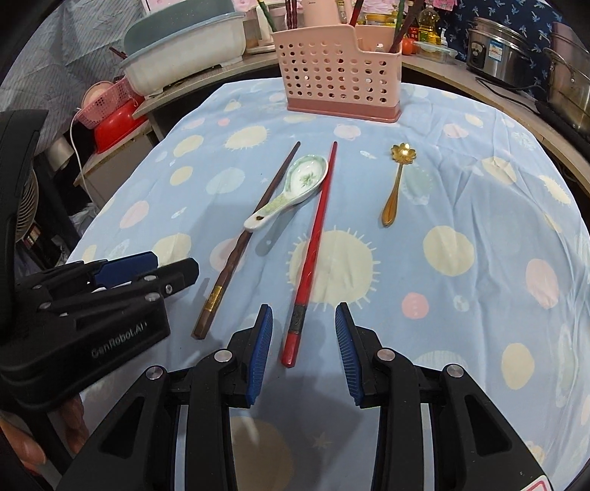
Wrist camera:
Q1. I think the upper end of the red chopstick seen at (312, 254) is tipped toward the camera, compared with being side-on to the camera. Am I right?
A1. no

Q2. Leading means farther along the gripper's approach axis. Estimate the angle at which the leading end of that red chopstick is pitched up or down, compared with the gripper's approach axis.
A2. up by 42°

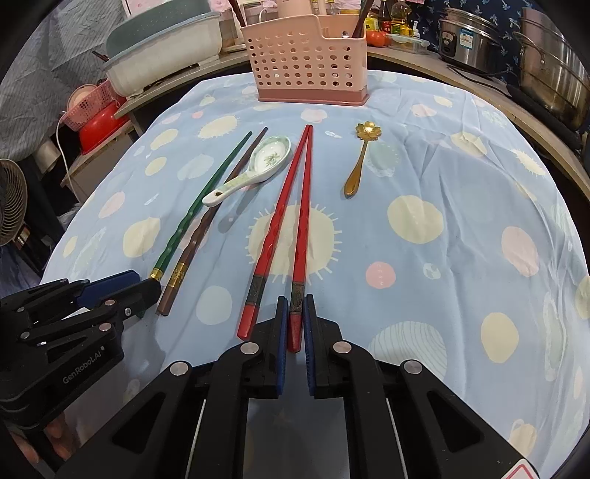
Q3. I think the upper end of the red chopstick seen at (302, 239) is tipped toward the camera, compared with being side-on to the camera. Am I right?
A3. no

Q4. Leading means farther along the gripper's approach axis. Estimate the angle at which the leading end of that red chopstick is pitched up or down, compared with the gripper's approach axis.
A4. up by 41°

